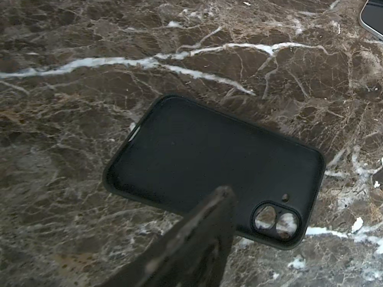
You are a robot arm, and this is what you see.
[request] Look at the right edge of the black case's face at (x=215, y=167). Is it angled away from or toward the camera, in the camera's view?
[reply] toward the camera
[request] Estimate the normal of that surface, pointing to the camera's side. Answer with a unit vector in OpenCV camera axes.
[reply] (-0.23, -0.18, -0.96)
